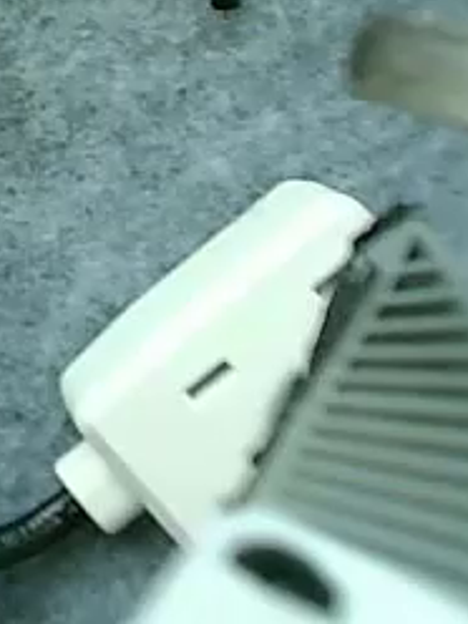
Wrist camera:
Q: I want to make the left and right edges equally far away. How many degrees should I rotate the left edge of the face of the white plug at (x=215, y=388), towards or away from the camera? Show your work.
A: Normal (right, down, forward): x=0.22, y=0.16, z=-0.96
Result: turn it 12 degrees away from the camera
